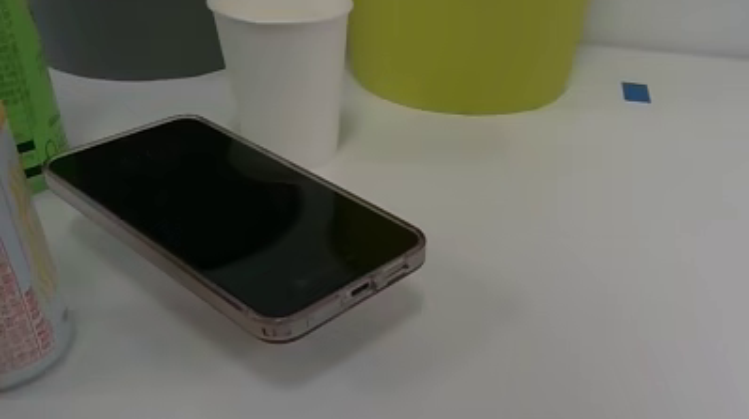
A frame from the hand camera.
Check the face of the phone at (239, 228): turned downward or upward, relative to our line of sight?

up

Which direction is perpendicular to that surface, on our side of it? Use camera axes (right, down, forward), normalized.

x=0.01, y=-0.87, z=-0.50

